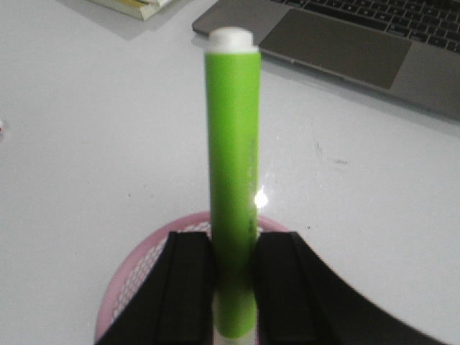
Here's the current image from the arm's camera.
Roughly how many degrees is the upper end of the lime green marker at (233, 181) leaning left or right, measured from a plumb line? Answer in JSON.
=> {"direction": "right", "degrees": 1}
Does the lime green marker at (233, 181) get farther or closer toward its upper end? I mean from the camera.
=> Closer.
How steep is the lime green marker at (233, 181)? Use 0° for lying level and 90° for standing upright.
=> 58 degrees.
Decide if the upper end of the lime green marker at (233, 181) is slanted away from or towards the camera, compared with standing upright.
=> Away.
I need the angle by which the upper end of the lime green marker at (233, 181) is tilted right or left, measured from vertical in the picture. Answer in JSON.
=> {"direction": "none", "degrees": 0}
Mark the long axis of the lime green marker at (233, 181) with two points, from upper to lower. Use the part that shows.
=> (232, 27) and (235, 343)
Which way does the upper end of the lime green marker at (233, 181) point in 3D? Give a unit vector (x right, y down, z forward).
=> (-0.01, -0.91, -0.41)
